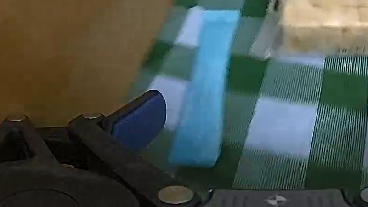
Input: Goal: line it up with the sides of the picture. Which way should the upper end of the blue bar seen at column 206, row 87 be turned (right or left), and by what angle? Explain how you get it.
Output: Ends: upper column 222, row 6; lower column 192, row 168
Result: turn it left by 11°
